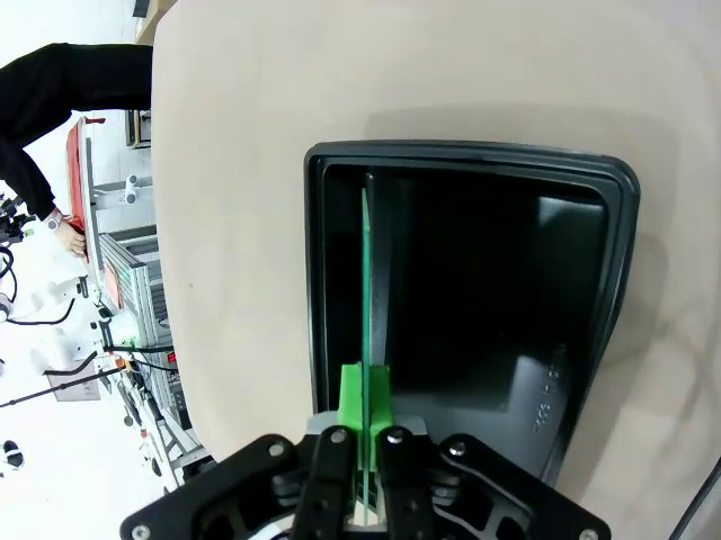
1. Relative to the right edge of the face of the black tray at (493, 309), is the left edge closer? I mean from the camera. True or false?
false
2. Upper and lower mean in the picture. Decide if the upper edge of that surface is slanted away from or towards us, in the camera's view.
towards
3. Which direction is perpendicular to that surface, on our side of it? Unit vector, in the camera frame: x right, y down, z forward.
(-0.70, 0.21, -0.68)
